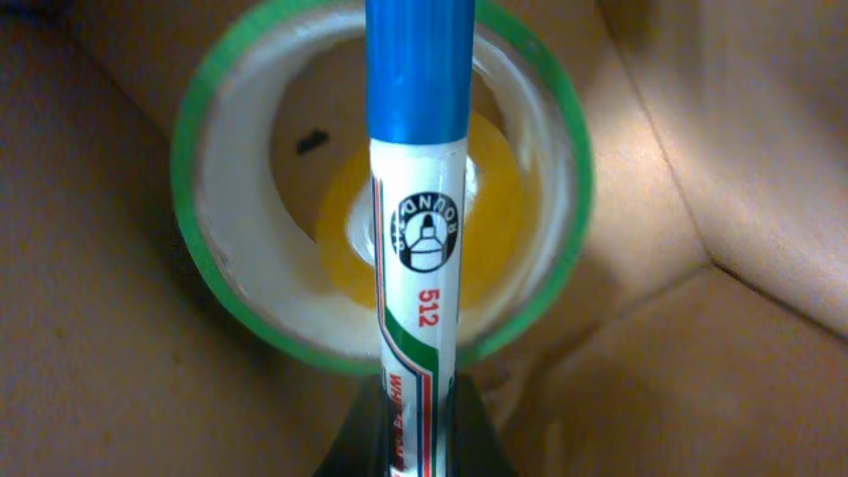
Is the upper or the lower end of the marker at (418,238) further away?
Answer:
the lower end
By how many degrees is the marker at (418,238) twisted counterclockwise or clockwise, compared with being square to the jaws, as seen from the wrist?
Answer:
0°
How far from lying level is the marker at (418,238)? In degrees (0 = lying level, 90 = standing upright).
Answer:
1°
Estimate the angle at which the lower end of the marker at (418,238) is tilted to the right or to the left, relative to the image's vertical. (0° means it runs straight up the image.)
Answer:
0°
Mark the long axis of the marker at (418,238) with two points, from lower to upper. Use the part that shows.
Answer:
(419,476) and (417,0)
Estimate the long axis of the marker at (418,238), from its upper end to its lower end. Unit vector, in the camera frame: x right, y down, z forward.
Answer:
x=0.00, y=0.93, z=0.36
